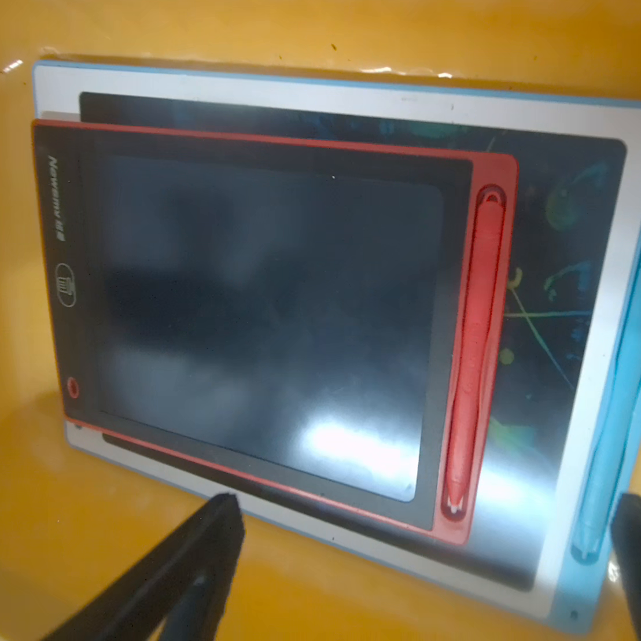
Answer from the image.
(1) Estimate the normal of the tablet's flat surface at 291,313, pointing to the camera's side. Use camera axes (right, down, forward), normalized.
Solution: x=-0.48, y=0.28, z=-0.83
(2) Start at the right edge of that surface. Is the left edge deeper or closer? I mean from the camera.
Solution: Deeper
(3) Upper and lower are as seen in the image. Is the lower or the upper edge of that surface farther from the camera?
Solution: Lower
